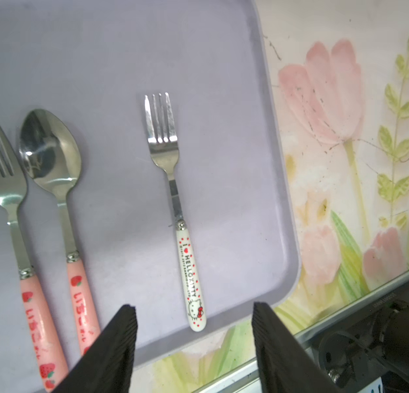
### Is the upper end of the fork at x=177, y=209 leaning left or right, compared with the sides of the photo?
left

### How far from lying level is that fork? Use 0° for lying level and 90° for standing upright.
6 deg

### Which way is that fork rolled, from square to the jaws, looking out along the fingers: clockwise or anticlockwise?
anticlockwise

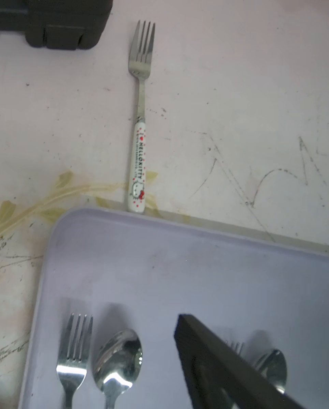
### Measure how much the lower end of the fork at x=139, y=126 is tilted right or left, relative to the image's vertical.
left by 2 deg

